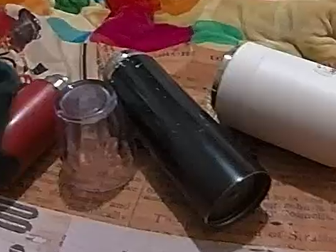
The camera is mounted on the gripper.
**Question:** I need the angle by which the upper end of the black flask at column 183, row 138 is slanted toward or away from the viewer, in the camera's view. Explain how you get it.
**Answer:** Ends: upper column 119, row 59; lower column 248, row 216
Axis, lower to upper (right, down, forward): [-0.49, -0.61, 0.62]
Result: 38° away.

